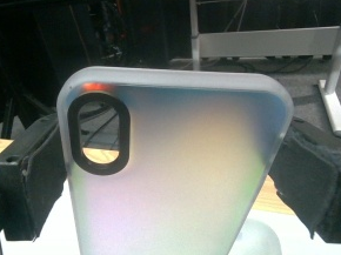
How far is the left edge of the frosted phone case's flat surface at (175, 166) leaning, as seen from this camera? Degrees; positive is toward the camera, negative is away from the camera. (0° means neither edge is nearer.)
8
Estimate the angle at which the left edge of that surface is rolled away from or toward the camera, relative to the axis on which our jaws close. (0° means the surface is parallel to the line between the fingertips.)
0°
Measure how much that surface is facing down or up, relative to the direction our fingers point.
Down by 11°
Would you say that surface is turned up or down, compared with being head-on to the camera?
Down
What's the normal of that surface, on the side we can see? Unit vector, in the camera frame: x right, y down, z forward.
(0.10, 0.54, -0.84)
